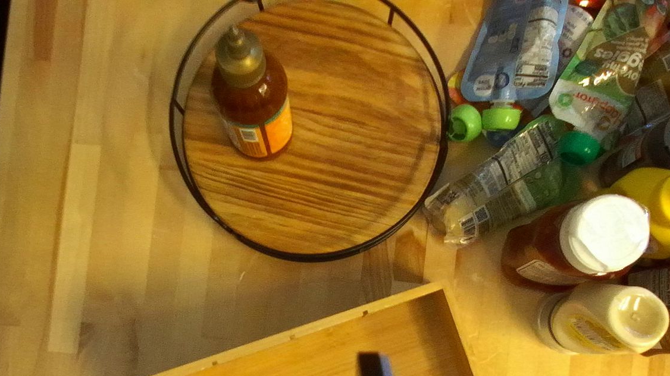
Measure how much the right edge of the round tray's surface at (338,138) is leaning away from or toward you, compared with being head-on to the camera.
1° away from me
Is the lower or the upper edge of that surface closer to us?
The lower edge
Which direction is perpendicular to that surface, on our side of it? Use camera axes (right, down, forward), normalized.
[0.01, -0.24, -0.97]
